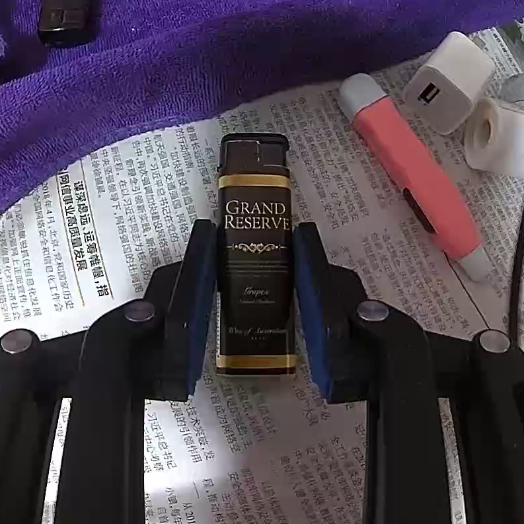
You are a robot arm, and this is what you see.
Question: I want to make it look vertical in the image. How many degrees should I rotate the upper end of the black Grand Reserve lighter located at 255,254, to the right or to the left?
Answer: turn it right by 2 deg

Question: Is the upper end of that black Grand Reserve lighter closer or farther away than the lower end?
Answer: farther away

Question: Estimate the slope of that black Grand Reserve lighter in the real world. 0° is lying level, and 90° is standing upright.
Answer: 3 deg

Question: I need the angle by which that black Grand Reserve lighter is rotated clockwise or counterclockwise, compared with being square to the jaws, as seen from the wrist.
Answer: CCW by 2 deg

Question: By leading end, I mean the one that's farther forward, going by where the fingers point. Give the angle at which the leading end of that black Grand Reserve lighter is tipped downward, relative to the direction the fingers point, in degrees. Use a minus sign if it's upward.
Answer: -49

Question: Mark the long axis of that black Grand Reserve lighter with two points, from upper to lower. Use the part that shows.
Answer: 251,133 and 259,375

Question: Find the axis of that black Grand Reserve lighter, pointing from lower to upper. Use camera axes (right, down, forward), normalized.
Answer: [-0.04, -0.99, 0.13]

